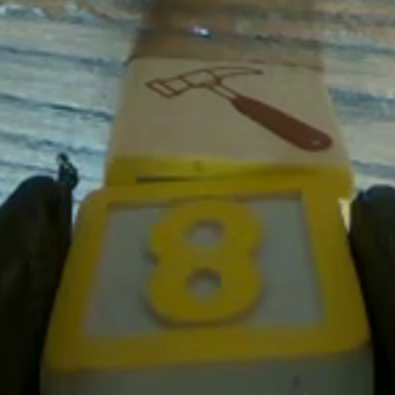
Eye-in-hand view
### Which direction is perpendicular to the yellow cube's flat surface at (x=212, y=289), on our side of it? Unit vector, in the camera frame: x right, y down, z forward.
x=-0.02, y=-0.75, z=-0.66

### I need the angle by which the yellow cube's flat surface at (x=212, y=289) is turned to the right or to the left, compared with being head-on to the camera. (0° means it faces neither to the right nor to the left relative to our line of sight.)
1 degree left

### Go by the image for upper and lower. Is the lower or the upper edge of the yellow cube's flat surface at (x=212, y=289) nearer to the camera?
lower

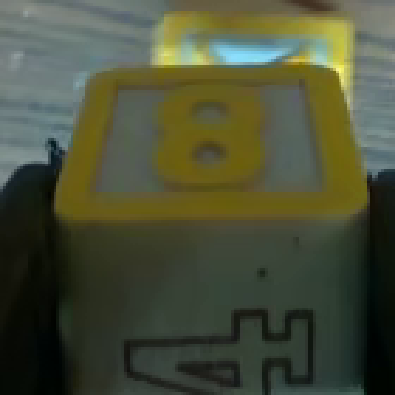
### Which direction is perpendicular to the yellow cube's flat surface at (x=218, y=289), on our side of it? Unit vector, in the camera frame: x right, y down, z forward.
x=-0.01, y=0.37, z=-0.93

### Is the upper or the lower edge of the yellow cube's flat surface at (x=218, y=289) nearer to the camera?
upper

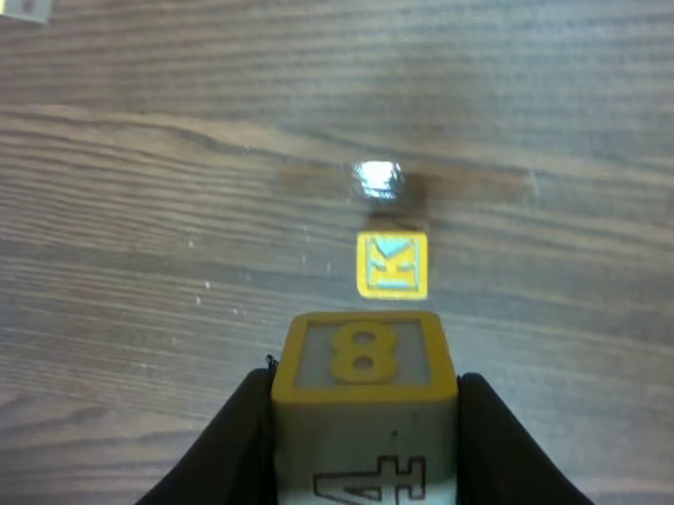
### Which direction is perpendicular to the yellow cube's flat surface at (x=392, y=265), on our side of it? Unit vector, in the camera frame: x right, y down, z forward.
x=-0.20, y=0.26, z=-0.94

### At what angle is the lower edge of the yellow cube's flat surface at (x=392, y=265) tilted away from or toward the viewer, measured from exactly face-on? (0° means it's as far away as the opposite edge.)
16 degrees away

